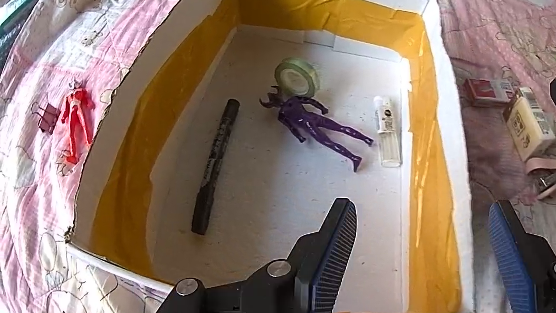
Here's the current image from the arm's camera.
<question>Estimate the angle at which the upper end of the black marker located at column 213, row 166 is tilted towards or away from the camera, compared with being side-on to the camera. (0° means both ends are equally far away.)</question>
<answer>22° away</answer>
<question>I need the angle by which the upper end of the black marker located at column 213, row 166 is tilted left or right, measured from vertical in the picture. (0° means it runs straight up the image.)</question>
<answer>15° right</answer>
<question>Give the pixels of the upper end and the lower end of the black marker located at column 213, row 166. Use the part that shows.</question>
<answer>column 234, row 99 and column 198, row 235</answer>
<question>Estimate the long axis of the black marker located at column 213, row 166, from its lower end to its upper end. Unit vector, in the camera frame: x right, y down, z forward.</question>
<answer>x=0.20, y=-0.88, z=0.43</answer>
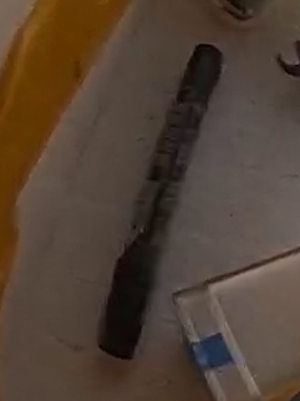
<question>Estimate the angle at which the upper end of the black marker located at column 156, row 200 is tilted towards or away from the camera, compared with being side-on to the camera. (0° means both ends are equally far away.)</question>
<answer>23° away</answer>
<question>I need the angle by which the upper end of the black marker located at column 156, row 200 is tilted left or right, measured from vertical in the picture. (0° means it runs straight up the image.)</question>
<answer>17° right</answer>
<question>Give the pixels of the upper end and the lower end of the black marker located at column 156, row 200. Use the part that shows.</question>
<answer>column 210, row 45 and column 113, row 358</answer>
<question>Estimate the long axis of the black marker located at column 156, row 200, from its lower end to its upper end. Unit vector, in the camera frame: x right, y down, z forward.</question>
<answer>x=0.31, y=-0.88, z=0.37</answer>
